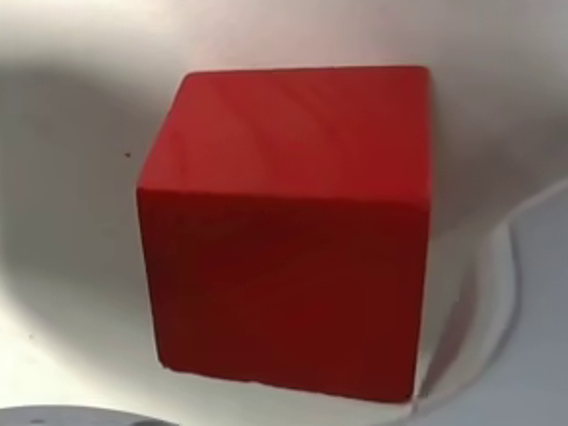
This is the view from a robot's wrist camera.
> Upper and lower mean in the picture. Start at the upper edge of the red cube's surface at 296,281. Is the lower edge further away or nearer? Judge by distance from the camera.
Further away.
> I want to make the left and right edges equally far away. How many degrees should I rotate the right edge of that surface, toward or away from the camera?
Turn it away from the camera by 7 degrees.
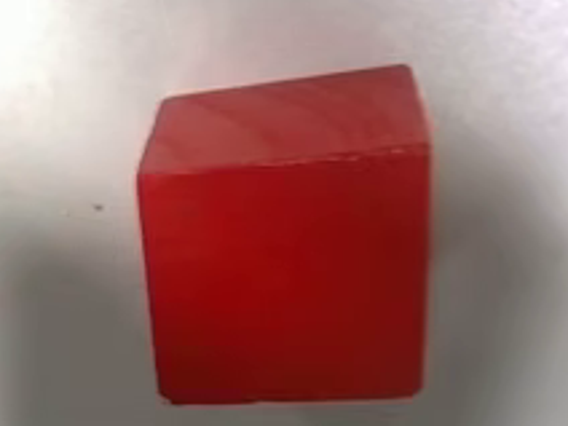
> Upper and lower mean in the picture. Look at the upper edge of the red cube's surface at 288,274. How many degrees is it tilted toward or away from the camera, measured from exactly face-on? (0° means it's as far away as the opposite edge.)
Toward the camera by 23 degrees.
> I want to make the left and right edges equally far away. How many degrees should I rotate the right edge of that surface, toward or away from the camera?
Turn it toward the camera by 1 degree.
